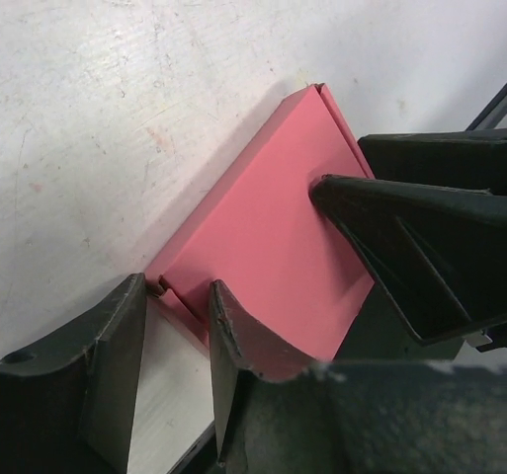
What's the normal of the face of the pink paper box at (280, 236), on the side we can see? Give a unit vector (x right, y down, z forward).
x=0.64, y=0.01, z=-0.77
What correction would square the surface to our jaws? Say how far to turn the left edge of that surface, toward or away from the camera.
turn it away from the camera by 31°
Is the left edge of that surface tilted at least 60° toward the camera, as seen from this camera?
no
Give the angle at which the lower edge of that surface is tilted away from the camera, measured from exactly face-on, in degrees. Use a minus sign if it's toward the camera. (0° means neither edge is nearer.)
0
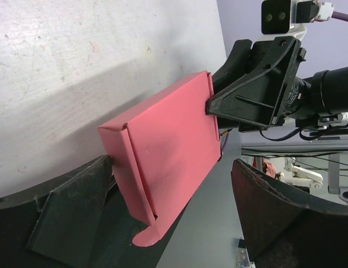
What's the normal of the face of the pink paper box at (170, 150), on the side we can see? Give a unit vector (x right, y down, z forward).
x=0.81, y=0.07, z=-0.58
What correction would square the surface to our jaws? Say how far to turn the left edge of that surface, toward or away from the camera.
turn it away from the camera by 56°
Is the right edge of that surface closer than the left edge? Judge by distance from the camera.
no
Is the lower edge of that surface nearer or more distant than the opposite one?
more distant
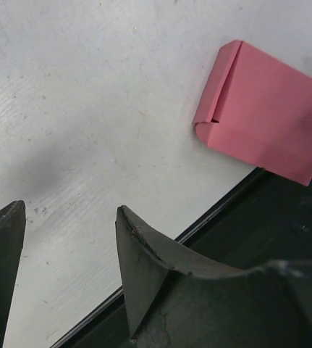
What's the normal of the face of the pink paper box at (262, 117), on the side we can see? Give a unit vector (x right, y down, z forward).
x=0.43, y=0.07, z=-0.90
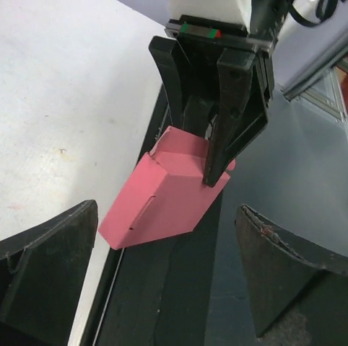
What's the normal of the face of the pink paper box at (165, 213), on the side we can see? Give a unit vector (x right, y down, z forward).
x=0.63, y=0.62, z=-0.47
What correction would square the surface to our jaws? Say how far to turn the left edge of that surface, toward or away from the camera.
turn it away from the camera by 40°
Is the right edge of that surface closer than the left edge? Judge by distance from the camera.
no
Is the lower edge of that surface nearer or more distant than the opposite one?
more distant
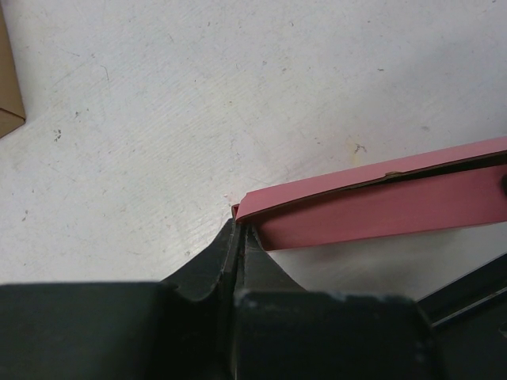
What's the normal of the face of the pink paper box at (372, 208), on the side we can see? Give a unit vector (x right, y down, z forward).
x=-0.18, y=0.03, z=-0.98
